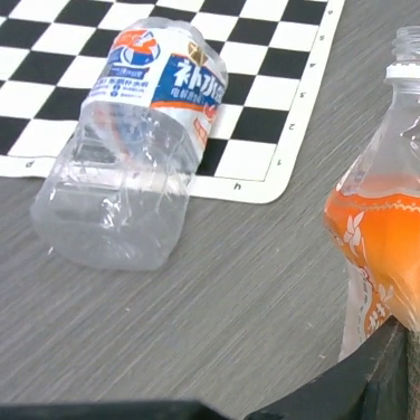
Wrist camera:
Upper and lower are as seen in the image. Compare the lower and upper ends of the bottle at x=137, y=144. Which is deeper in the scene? upper
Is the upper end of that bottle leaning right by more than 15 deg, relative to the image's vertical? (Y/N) Y
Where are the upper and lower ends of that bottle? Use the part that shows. x=188, y=25 and x=85, y=265
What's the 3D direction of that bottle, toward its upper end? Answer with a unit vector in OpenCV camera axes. (0.27, -0.86, 0.44)
